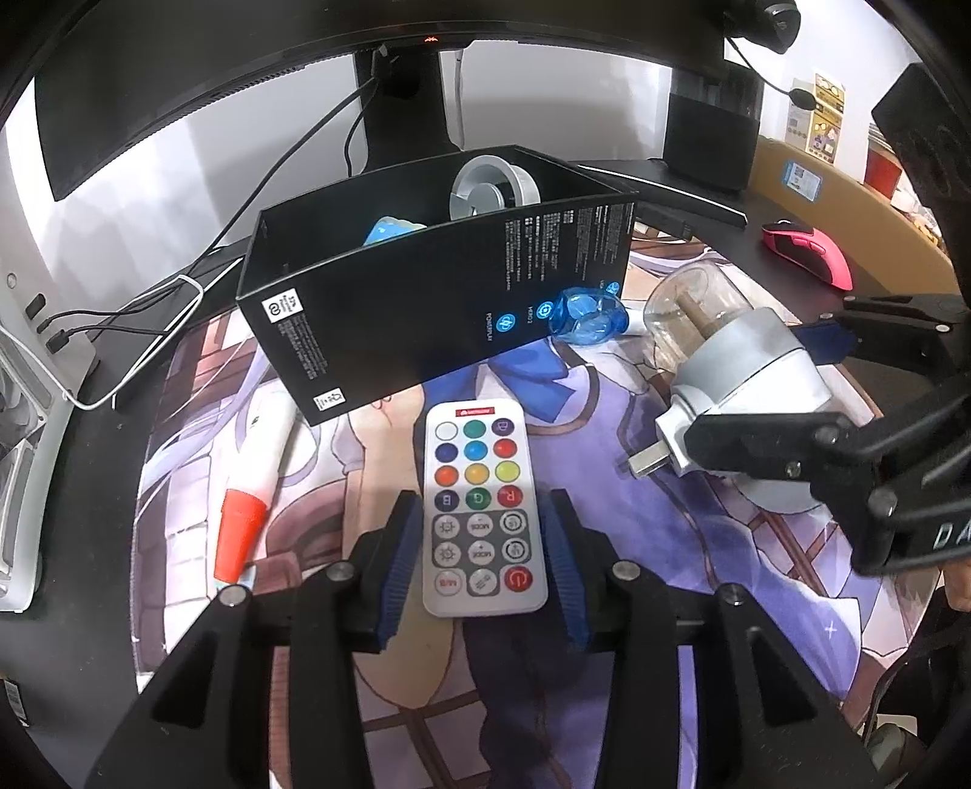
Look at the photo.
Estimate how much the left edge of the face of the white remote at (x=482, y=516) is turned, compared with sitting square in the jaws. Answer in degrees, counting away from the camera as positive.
3
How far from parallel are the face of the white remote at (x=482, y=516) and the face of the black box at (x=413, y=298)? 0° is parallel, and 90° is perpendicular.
87°
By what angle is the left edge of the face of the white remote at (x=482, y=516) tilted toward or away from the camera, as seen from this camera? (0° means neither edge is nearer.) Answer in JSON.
{"direction": "away", "degrees": 2}
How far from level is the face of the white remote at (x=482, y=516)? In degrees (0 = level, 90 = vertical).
3°
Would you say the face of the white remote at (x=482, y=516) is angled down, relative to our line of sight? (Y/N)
N
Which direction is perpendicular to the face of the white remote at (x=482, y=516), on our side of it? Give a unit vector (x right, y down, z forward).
[-0.03, -0.61, -0.79]
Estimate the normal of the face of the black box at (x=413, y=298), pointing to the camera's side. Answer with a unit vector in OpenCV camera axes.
[0.43, 0.68, -0.60]
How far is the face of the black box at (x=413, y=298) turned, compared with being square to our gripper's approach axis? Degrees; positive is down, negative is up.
34
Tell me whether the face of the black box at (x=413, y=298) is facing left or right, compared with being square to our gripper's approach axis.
right
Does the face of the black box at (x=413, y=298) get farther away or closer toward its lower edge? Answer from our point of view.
farther away
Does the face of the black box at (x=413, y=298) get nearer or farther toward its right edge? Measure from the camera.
farther
